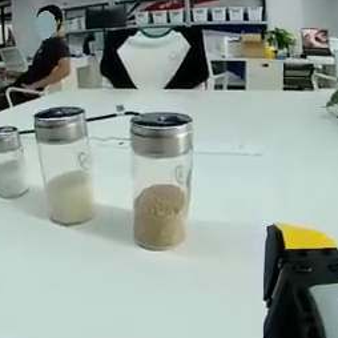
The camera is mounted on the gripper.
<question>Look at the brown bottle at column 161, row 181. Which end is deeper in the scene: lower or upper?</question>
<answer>lower</answer>
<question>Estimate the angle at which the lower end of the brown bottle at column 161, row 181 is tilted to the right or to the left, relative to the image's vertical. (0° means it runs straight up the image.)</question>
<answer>1 deg left</answer>
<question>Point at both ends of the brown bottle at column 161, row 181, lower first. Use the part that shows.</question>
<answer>column 158, row 249 and column 161, row 112</answer>
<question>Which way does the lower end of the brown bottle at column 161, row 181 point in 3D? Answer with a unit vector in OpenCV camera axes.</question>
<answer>x=-0.02, y=0.91, z=0.41</answer>
